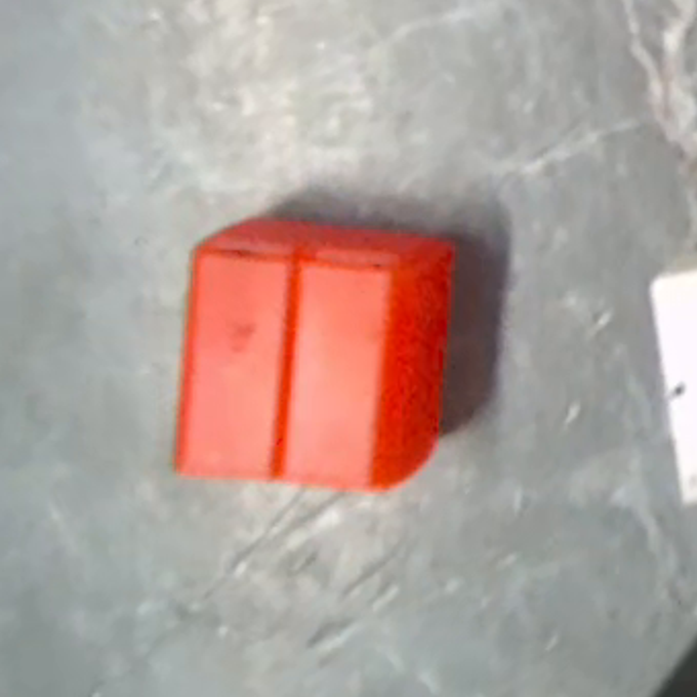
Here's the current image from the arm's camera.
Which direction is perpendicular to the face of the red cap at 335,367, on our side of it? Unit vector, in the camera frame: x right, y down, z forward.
x=-0.45, y=0.28, z=-0.85
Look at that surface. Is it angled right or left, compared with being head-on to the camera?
Left
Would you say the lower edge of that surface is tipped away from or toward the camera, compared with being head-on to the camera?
Away from the camera
